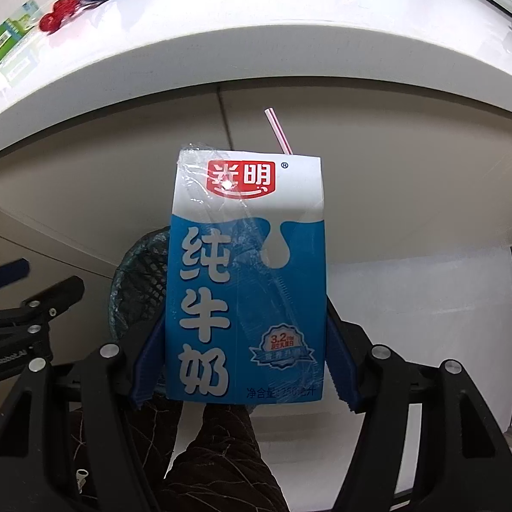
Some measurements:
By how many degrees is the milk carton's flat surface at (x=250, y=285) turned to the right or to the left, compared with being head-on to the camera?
Right by 3 degrees.
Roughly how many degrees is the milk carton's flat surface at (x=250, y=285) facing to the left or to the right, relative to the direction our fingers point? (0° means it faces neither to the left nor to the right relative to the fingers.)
Right by 2 degrees.
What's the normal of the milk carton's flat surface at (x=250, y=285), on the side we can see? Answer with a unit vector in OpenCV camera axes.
[0.07, -0.16, -0.99]
